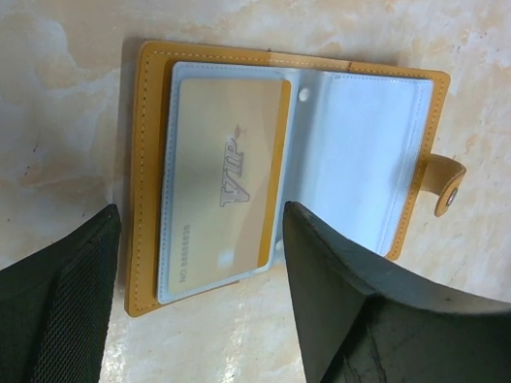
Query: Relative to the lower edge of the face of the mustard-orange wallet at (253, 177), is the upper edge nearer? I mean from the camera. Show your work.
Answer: Normal (right, down, forward): [0.58, 0.33, -0.74]
Result: Yes
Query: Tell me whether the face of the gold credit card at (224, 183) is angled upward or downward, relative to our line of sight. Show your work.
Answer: Normal (right, down, forward): [0.61, 0.32, -0.72]
Result: Down
